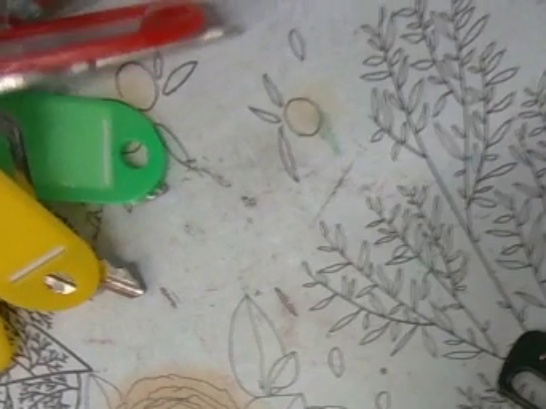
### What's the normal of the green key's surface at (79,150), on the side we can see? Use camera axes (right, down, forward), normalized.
(-0.20, 0.06, -0.98)

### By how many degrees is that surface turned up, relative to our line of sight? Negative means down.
-1

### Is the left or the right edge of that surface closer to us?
The right edge.

